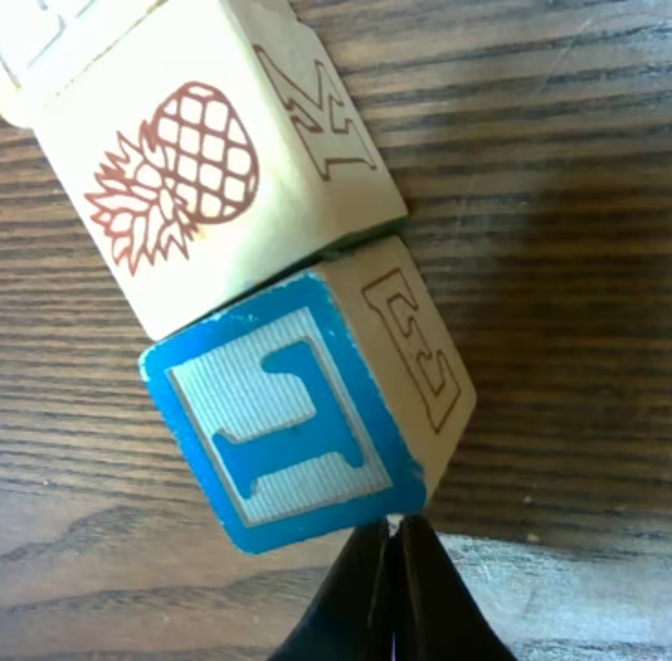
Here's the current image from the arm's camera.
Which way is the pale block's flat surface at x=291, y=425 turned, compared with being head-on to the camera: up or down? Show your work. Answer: Normal (right, down, forward): (-0.34, 0.26, -0.91)
Result: down
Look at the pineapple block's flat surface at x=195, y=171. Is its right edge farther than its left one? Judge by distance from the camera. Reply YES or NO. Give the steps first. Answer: Normal (right, down, forward): (-0.33, 0.26, -0.91)
Result: NO
